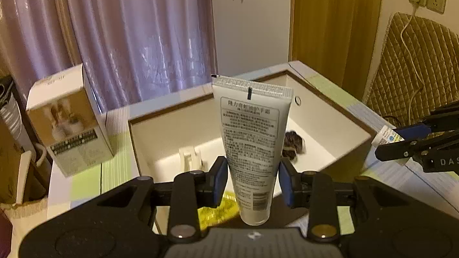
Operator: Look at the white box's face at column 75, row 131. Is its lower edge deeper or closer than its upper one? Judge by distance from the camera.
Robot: Deeper.
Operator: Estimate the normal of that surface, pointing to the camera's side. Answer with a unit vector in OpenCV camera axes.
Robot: [0.55, 0.52, -0.65]
